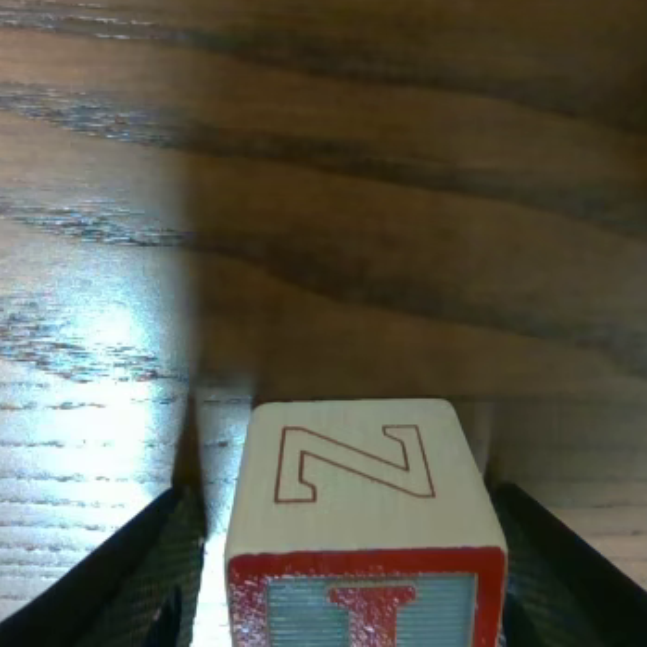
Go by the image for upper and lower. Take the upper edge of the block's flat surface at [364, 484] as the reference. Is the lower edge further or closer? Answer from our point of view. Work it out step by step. Normal (right, down, forward): (-0.01, -0.92, -0.40)
Result: Closer.
